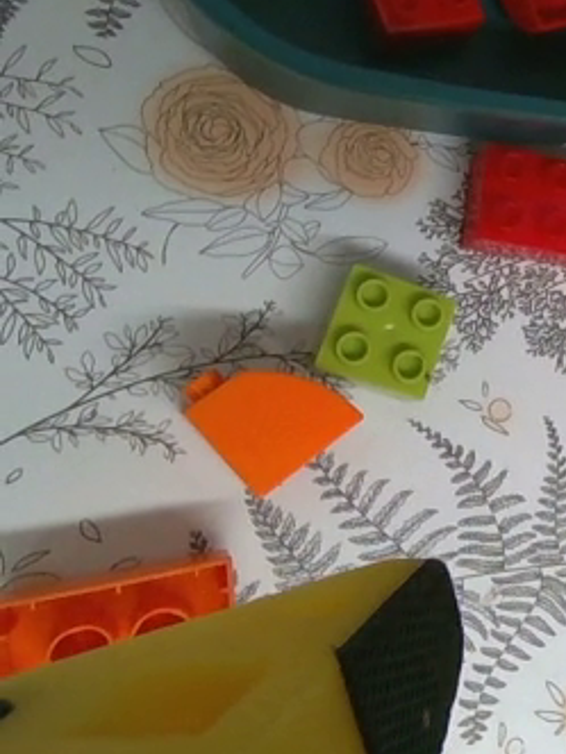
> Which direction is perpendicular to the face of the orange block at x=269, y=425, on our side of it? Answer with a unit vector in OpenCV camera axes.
[0.09, -0.06, -0.99]
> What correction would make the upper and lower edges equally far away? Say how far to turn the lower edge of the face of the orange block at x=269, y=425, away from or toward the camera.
turn it away from the camera by 1°
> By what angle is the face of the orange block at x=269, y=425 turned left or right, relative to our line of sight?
right by 4°
